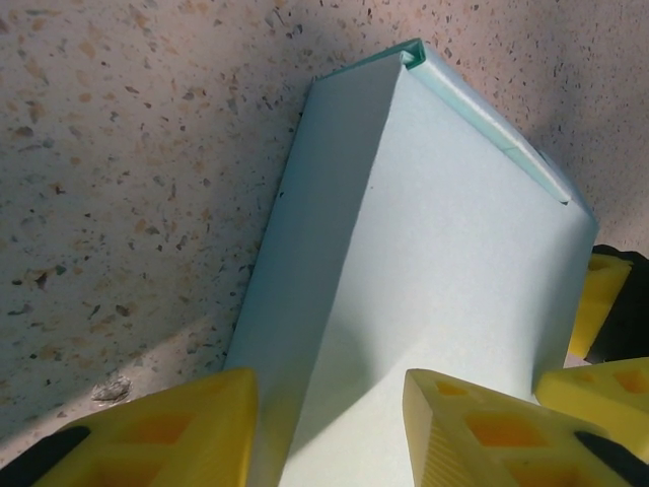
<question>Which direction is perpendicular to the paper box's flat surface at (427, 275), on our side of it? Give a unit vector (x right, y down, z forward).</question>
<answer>[0.60, 0.13, -0.79]</answer>
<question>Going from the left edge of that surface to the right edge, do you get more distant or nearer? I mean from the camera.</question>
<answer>more distant</answer>
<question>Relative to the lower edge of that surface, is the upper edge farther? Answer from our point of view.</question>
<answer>no</answer>
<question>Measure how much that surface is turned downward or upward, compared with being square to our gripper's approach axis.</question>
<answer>upward by 18 degrees</answer>
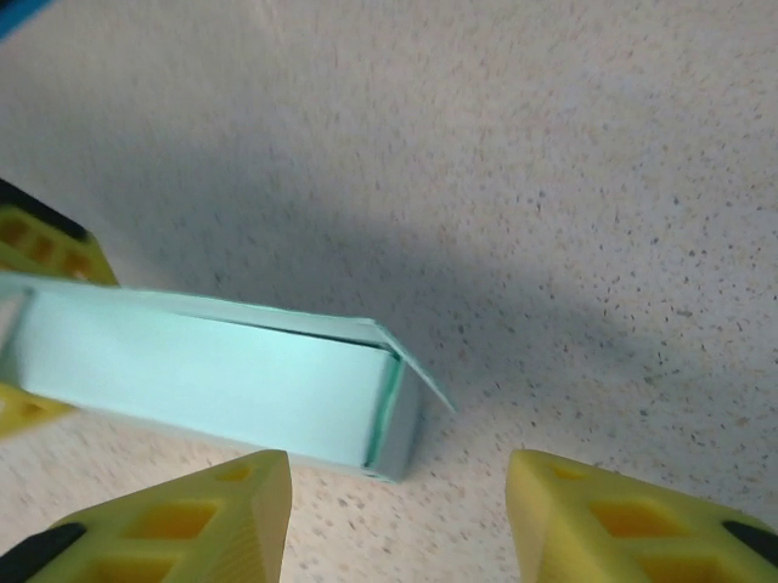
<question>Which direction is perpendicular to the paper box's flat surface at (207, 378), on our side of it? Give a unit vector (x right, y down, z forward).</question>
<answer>[-0.13, -0.35, -0.93]</answer>
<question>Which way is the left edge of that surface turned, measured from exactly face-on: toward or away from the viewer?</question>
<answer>away from the viewer</answer>
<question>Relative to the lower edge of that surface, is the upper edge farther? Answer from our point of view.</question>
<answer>yes</answer>
